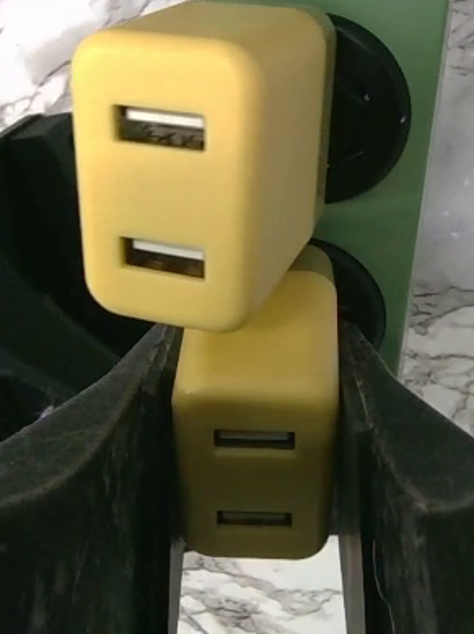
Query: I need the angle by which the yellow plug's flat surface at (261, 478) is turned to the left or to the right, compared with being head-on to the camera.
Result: 7 degrees to the left
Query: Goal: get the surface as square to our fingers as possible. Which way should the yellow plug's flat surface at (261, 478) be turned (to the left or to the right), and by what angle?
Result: turn it 4 degrees to the right
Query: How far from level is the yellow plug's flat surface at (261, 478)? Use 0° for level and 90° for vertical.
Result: 34 degrees
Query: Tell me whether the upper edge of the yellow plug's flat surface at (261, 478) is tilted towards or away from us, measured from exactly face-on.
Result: towards us
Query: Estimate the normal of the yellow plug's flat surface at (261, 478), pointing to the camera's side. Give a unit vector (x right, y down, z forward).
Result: [-0.12, 0.51, -0.85]
